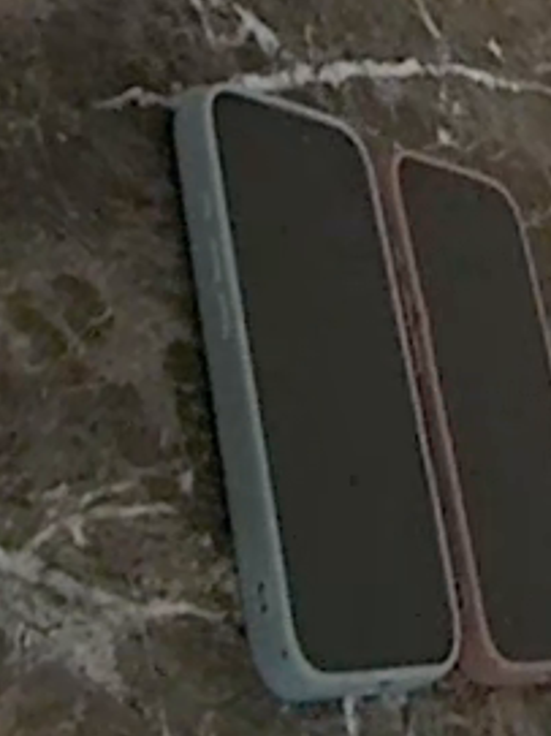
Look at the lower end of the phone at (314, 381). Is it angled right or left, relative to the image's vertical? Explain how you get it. Ends: lower (361, 713); upper (270, 72)
Result: Right
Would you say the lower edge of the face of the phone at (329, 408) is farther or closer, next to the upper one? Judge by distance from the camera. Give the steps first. Normal (right, down, forward): [0.78, -0.37, -0.51]
Result: Closer
